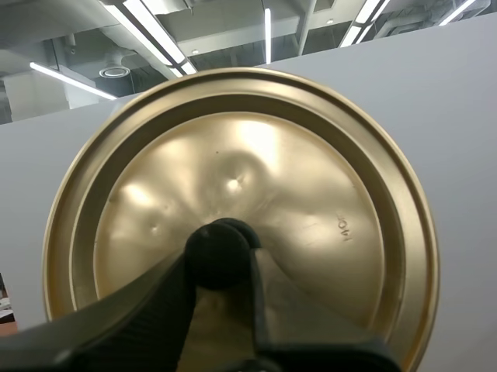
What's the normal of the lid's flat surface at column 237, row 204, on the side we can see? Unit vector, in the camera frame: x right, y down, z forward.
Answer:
x=-0.11, y=-0.16, z=-0.98
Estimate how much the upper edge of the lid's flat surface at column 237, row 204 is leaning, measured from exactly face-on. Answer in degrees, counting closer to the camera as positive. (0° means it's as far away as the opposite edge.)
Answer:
-6
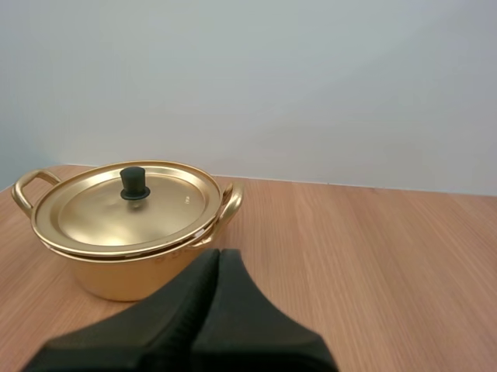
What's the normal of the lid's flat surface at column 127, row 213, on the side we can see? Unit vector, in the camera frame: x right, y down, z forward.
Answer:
x=0.02, y=-0.87, z=-0.49
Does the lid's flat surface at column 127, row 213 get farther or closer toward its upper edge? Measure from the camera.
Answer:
Farther
